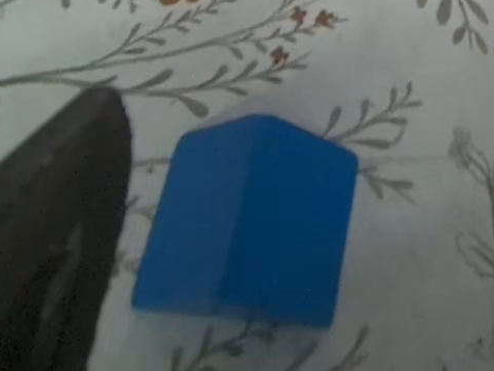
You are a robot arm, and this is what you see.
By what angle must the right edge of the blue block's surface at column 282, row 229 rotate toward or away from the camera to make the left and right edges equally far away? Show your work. Normal (right, down, forward): x=0.57, y=-0.05, z=-0.82
Result: turn it toward the camera by 37°
